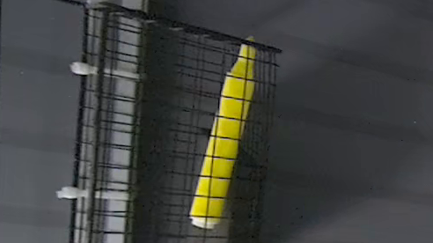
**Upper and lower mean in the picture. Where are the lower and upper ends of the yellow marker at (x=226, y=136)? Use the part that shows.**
(x=202, y=228) and (x=250, y=45)

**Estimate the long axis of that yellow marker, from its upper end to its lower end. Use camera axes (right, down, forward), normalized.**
(-0.27, 0.96, 0.07)

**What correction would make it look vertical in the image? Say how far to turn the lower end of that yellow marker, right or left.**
Turn it right by 15 deg

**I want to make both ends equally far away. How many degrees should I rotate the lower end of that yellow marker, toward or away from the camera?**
Turn it toward the camera by 5 deg

